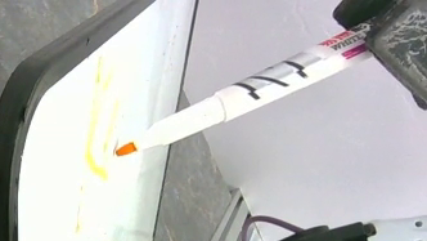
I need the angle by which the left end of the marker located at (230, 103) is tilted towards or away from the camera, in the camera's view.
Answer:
12° towards.
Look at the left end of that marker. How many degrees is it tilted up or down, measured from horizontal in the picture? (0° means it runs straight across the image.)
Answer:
24° down.
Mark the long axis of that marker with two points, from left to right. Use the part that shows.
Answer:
(116, 154) and (373, 39)
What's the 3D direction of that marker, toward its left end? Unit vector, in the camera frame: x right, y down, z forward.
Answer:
x=-0.92, y=0.36, z=-0.16
